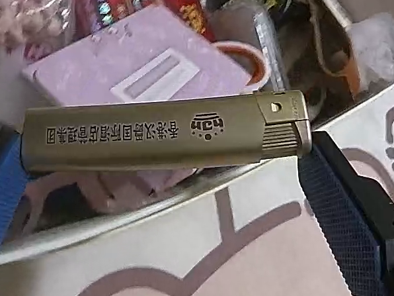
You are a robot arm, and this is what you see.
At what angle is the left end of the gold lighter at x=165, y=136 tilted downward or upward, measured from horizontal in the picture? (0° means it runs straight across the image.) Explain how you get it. Ends: left x=21, y=140; right x=309, y=122
Result: Downward by 4 deg.
